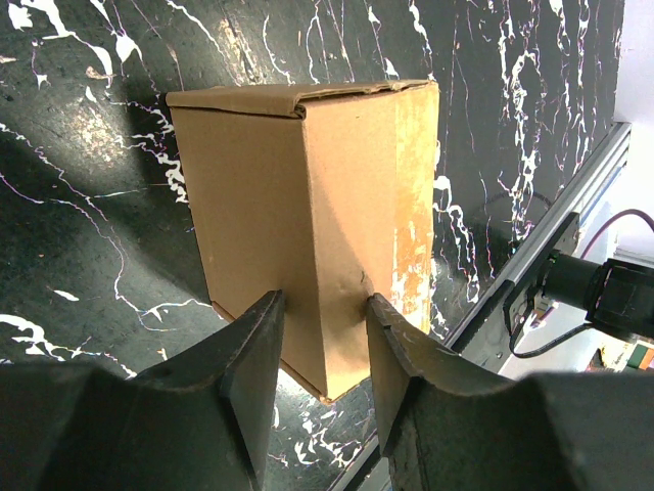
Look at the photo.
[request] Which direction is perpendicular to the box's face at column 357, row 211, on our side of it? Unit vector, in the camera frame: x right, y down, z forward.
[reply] x=0.63, y=0.29, z=-0.72
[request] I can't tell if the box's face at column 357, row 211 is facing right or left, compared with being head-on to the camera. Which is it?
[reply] right
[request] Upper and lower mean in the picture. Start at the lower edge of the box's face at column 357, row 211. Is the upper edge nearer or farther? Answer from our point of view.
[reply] nearer
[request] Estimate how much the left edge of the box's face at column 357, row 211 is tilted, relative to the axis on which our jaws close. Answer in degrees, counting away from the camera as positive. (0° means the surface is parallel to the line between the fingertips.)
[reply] -39
